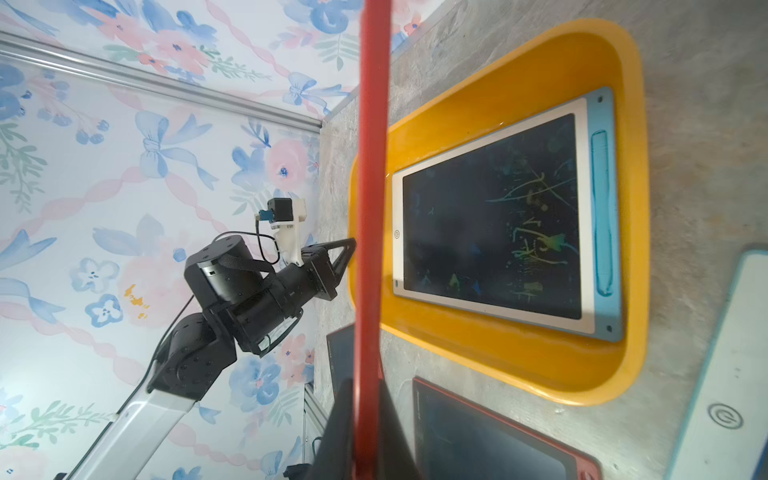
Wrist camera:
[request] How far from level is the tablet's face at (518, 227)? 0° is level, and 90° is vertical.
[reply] 1 deg.
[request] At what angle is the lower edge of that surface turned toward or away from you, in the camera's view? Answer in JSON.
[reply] {"direction": "toward", "degrees": 3}
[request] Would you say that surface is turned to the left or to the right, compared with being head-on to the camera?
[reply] Left.
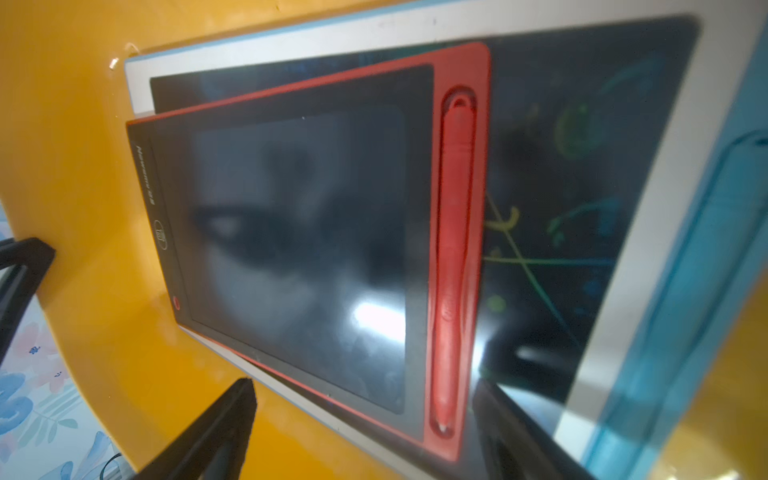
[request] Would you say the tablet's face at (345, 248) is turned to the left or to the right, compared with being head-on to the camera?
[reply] Left.
